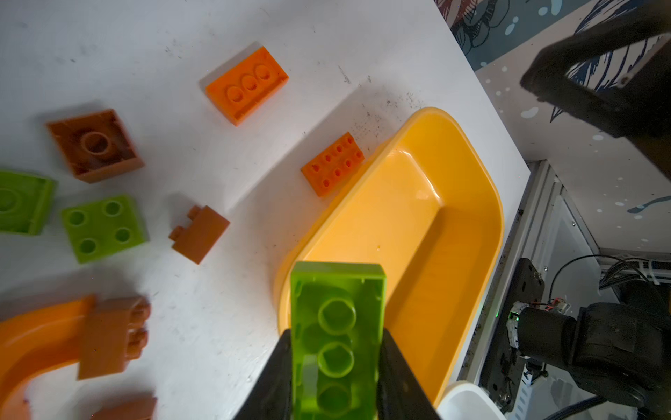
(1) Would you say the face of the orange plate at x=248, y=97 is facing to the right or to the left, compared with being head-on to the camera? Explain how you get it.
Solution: Normal (right, down, forward): x=0.50, y=-0.08, z=-0.86
Result: to the right
